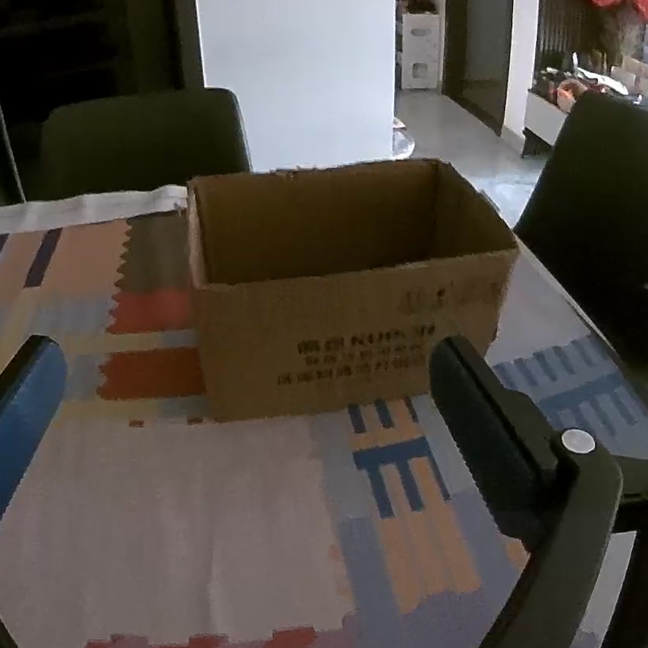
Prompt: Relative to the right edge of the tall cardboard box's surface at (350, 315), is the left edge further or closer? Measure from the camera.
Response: Closer.

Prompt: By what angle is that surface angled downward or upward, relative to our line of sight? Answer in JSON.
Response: {"direction": "down", "degrees": 46}

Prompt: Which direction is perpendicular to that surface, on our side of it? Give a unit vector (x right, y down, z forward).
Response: [0.19, 0.71, -0.68]

